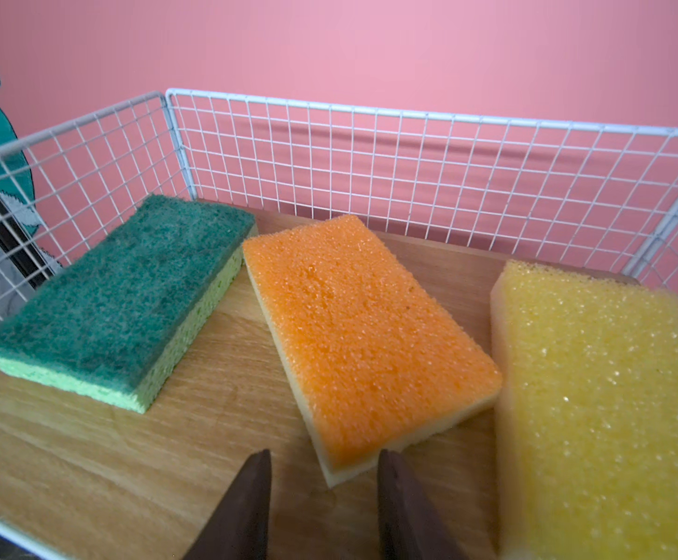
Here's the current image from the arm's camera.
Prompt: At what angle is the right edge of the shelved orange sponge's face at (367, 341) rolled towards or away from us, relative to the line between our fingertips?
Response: 0°

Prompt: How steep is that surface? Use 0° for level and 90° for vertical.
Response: 1°

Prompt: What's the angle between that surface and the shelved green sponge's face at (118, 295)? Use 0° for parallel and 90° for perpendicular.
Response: 0°

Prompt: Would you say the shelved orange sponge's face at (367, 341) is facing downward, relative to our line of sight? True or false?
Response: false

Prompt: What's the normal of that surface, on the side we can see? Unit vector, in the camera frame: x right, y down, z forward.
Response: (0.05, -0.74, -0.67)

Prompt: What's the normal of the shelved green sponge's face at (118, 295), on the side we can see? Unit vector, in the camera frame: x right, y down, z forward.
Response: (0.05, -0.74, -0.67)

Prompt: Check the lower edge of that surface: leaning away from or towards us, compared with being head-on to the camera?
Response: towards us

